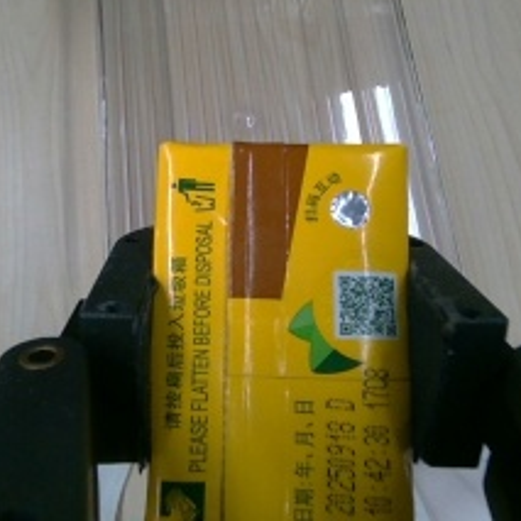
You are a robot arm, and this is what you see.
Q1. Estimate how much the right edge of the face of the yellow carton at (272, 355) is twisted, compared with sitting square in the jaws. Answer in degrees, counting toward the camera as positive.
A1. 1

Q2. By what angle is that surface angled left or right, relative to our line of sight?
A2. 5° right

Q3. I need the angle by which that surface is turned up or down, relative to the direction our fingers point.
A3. 23° up

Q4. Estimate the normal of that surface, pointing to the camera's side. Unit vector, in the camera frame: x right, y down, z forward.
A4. x=0.07, y=-0.02, z=-1.00

